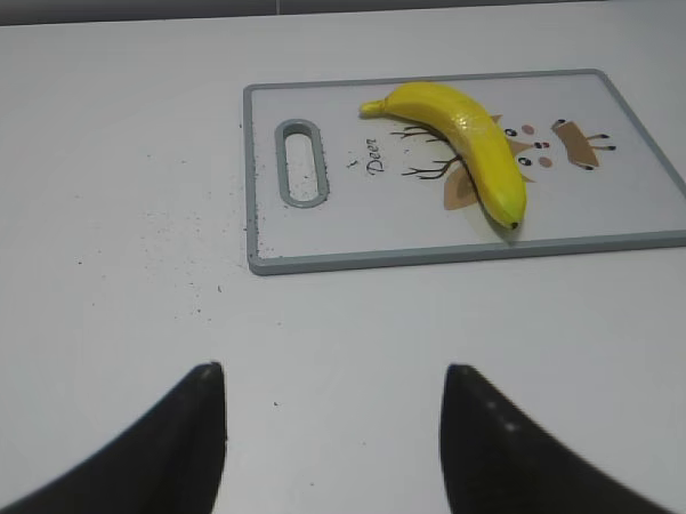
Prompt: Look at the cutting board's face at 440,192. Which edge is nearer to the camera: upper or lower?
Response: lower

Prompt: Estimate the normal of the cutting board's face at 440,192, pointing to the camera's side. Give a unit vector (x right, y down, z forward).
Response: [0.01, -0.63, -0.78]

